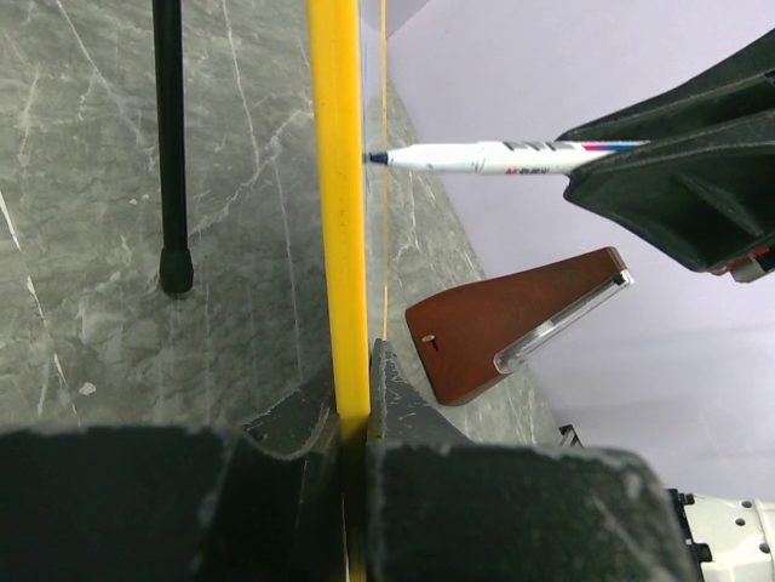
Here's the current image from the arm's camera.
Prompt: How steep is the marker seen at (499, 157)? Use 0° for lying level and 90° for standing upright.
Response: 42°.

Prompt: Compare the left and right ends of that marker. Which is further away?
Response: Right.

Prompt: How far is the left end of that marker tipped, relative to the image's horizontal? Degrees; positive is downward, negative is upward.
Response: 2

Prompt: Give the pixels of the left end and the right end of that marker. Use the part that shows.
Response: (368, 162) and (646, 153)

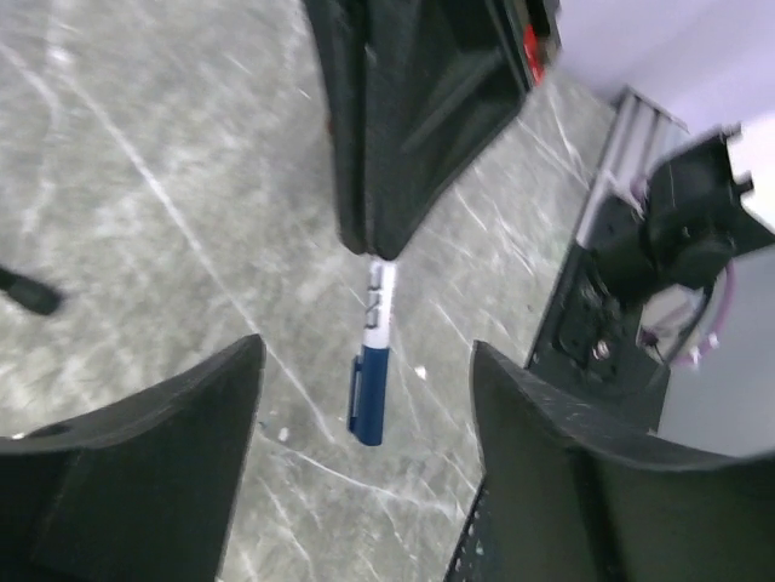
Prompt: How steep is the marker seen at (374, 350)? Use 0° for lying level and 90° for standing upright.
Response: 39°.

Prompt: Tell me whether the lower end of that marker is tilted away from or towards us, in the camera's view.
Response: Away.

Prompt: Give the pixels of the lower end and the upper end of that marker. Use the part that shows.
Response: (364, 445) and (384, 259)

